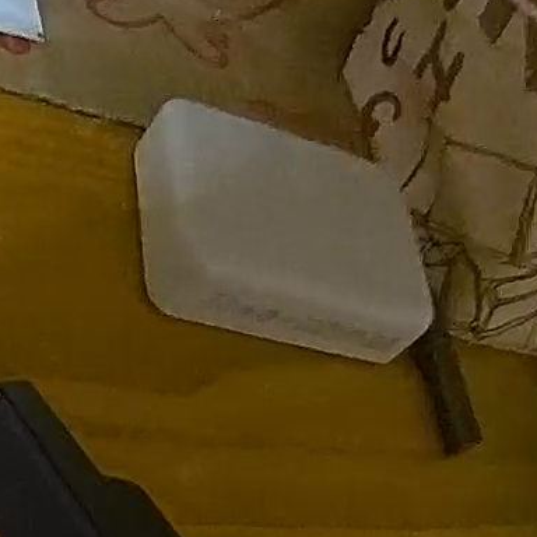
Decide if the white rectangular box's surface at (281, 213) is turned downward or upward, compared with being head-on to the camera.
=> up
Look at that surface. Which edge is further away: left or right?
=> right
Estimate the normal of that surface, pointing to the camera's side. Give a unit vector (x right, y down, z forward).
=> (0.56, -0.50, -0.66)
